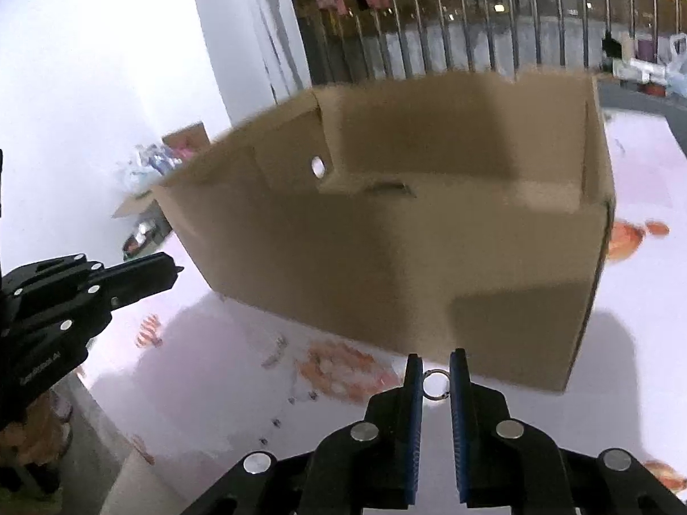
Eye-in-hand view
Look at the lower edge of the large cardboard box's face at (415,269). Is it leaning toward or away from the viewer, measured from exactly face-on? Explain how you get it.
Normal (right, down, forward): [-0.51, 0.67, -0.53]
Result: away from the viewer

